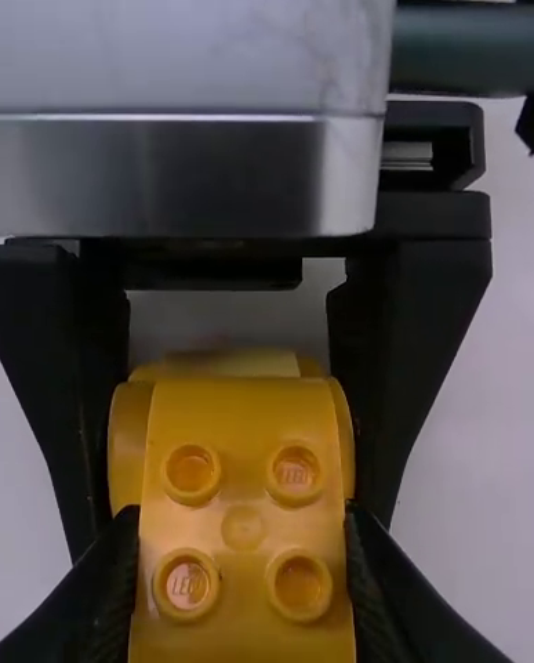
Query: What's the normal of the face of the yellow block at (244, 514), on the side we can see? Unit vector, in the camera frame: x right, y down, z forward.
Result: [0.05, -0.59, -0.81]
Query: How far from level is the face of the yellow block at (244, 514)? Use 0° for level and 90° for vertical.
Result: 5°
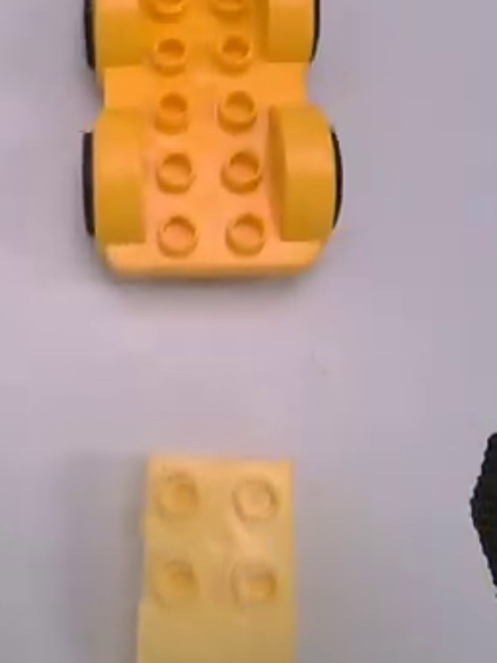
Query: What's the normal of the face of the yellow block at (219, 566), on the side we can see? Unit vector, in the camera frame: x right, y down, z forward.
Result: [0.11, -0.17, -0.98]
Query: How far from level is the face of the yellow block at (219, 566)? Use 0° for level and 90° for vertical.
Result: 2°
